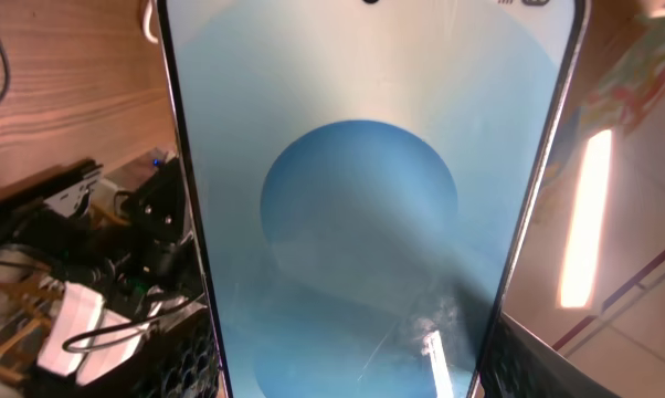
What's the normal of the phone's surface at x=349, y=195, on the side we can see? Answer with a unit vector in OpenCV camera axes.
[-0.06, 0.38, -0.92]
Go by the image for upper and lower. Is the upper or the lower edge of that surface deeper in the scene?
lower
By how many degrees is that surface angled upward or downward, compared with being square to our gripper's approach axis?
4 deg up
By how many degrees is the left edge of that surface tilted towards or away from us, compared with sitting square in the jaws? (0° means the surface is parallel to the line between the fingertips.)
0 deg
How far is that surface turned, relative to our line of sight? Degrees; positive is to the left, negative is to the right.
1
